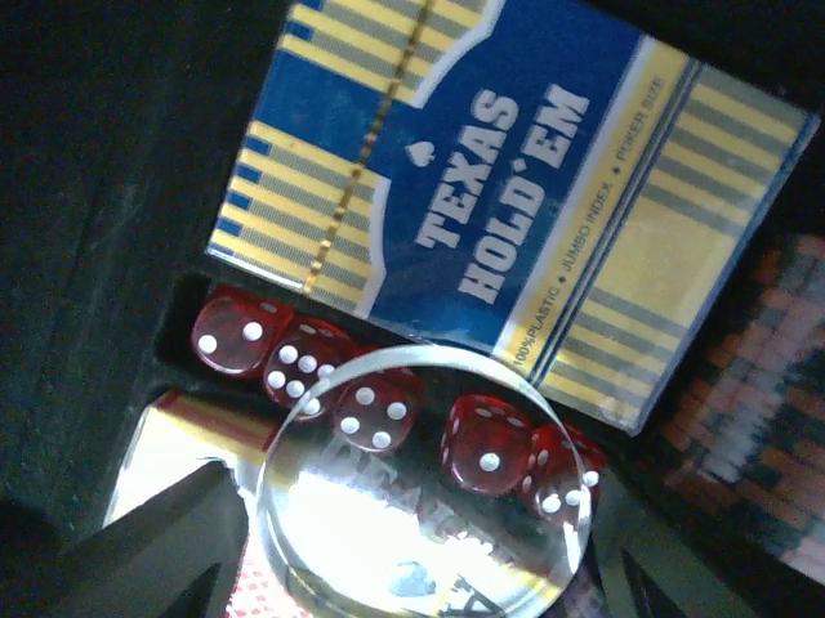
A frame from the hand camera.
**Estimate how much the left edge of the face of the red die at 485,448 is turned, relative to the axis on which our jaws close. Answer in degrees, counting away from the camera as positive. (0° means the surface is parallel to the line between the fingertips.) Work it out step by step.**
Normal (right, down, forward): x=0.06, y=0.05, z=-1.00
Line between the fingertips: x=1.00, y=0.01, z=-0.02
Result: -4

